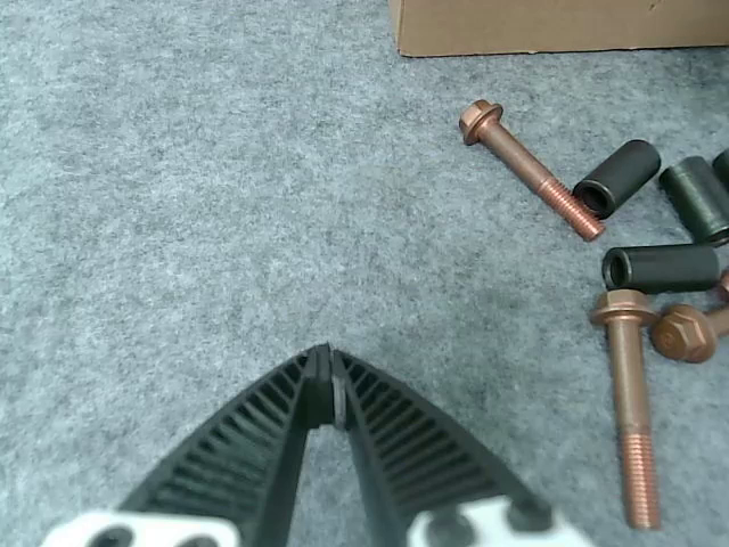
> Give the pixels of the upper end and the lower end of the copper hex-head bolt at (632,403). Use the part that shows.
(620,289) and (644,529)
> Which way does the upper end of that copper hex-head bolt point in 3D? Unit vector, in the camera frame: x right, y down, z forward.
x=0.11, y=-0.91, z=0.41
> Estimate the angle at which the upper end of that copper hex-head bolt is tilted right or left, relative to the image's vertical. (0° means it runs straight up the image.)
left by 6°
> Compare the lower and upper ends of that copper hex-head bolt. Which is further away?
the upper end
